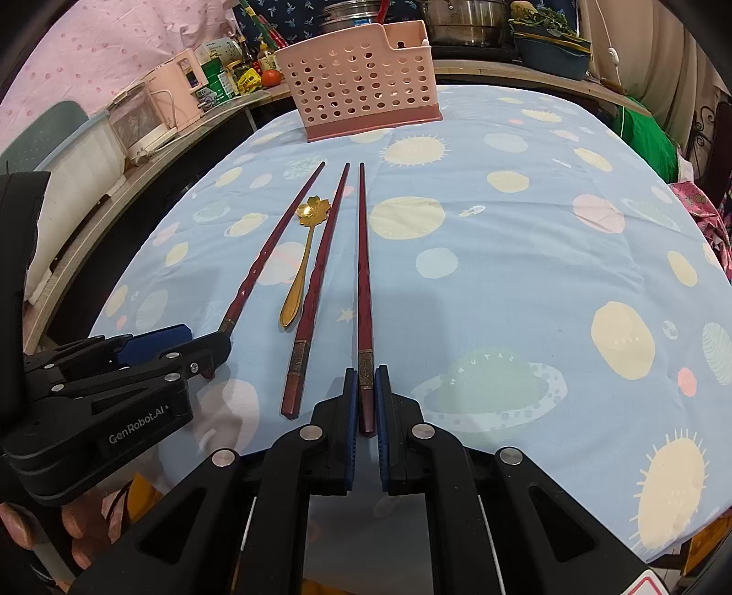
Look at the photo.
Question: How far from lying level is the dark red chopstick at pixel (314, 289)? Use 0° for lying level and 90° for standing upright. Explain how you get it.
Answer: Ends: upper (348, 163); lower (288, 418)
Axis, lower to upper (right, down, forward): x=0.07, y=-0.80, z=0.60
Up: x=-0.22, y=-0.59, z=-0.77
Result: 1 degree

